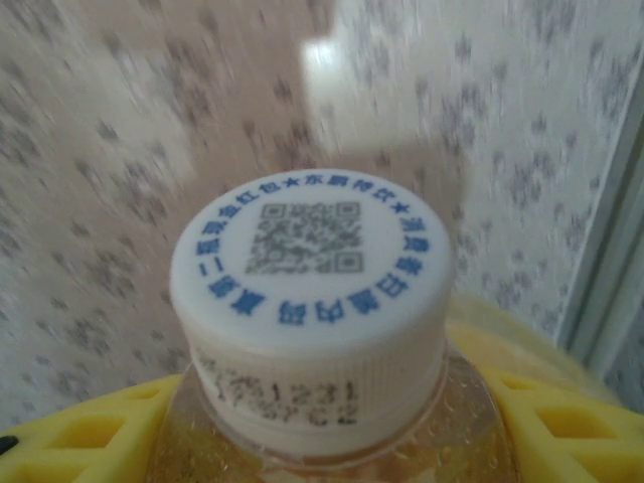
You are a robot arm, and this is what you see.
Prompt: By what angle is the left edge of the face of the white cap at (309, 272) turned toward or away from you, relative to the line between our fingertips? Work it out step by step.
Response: Normal (right, down, forward): x=-0.04, y=-0.73, z=-0.68
Line between the fingertips: x=1.00, y=-0.02, z=-0.01
Result: 1° away from me

